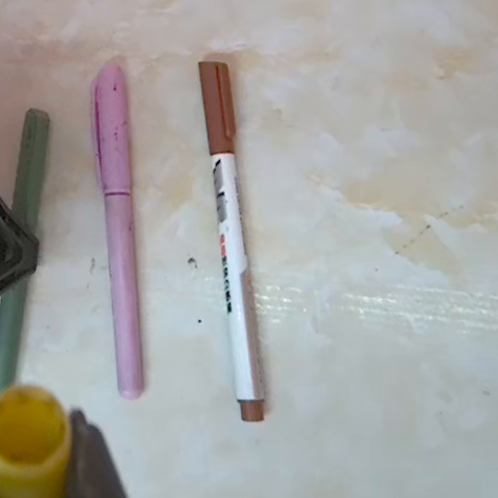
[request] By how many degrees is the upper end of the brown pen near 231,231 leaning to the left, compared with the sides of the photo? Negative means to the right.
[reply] 6
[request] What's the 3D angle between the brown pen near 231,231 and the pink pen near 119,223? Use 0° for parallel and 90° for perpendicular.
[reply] 1°
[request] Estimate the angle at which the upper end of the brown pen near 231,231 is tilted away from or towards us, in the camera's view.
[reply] Away by 6°
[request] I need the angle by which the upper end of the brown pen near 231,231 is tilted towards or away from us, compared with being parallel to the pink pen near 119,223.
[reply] Away by 1°
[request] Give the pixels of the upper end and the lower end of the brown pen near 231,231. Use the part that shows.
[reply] 212,60 and 252,421
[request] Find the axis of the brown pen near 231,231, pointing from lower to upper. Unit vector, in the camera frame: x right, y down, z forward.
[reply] [-0.09, -0.99, 0.07]
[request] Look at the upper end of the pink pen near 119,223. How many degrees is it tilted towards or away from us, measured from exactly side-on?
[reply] Away by 5°
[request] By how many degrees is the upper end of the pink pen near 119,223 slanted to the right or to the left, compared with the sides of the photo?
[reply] Left by 4°
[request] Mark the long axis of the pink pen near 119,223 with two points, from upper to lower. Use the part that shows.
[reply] 107,64 and 132,398
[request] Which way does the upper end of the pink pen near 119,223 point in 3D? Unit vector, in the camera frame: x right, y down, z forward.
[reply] [-0.09, -0.99, 0.05]
